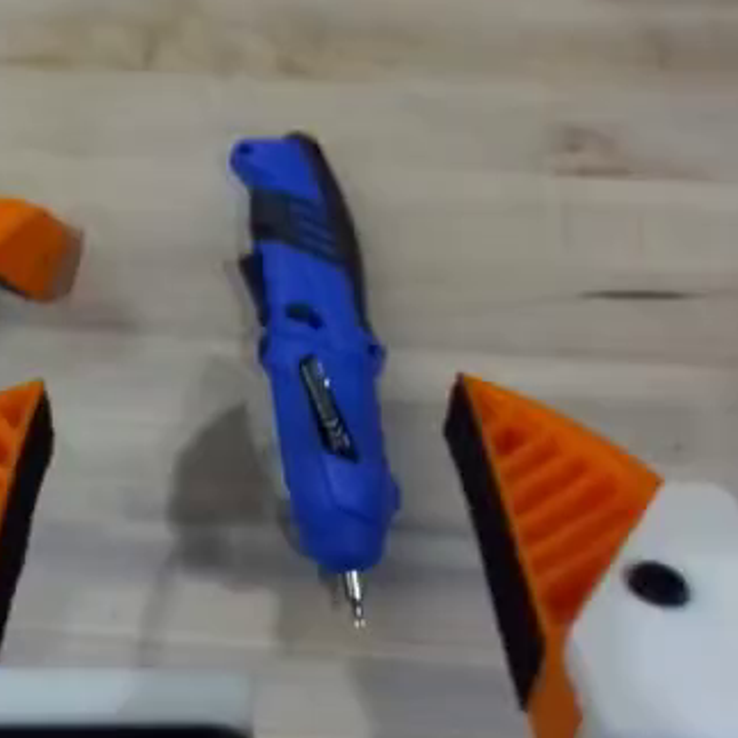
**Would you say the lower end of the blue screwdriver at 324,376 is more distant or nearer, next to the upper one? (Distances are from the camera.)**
nearer

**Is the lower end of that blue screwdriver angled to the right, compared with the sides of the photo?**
yes

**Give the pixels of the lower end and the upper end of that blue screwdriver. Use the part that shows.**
365,626 and 284,132

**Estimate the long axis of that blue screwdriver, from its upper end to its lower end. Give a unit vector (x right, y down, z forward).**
[0.17, 0.98, -0.14]

